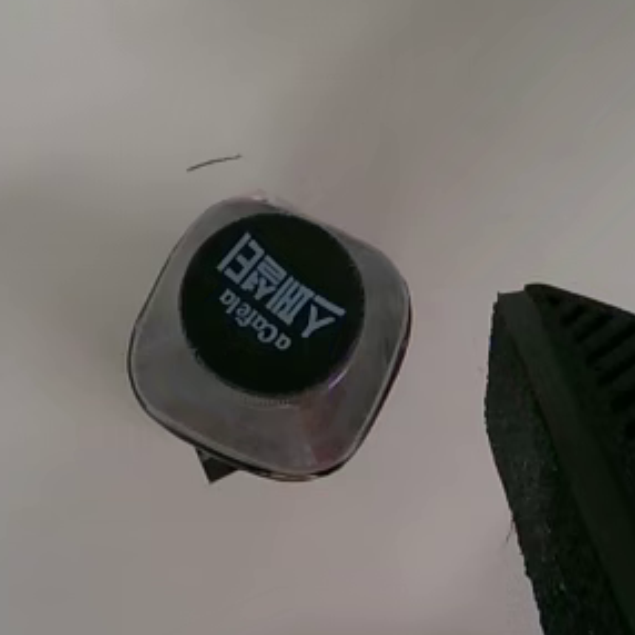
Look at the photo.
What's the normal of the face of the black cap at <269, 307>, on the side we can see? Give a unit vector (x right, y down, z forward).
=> x=0.05, y=-0.16, z=-0.99
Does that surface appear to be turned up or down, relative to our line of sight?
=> Up
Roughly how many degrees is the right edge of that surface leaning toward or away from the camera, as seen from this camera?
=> 0°
